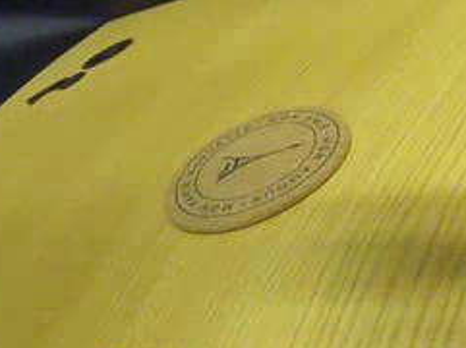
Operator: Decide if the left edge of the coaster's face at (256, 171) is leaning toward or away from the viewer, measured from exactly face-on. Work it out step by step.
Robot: Normal (right, down, forward): x=-0.42, y=-0.75, z=-0.51
Result: Away.
